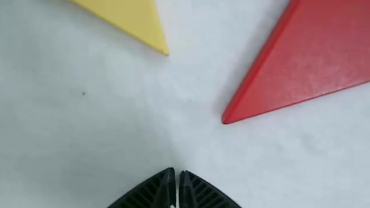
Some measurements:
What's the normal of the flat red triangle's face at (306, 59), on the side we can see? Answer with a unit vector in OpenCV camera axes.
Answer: (-0.03, 0.20, -0.98)
